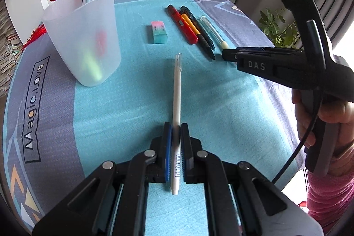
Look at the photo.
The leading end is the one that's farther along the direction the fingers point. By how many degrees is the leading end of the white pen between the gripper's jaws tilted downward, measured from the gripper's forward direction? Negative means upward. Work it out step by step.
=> Ends: upper <178, 53>; lower <174, 195>
Axis, lower to upper (right, down, forward): [0.02, -0.95, 0.30]
Fingers: [-0.01, -0.44, 0.90]
Result: -47
